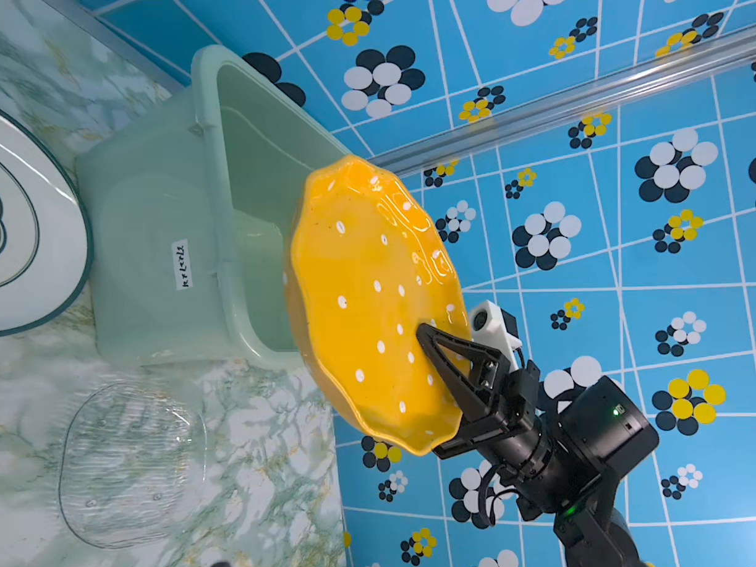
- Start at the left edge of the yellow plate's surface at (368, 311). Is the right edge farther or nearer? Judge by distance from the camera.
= Farther.
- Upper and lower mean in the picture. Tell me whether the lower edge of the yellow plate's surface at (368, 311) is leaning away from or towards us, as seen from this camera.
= Towards.
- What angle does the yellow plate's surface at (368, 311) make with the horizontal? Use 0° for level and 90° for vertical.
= 18 degrees.
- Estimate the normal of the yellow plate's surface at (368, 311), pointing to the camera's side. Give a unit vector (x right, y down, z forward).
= x=0.71, y=-0.28, z=-0.65
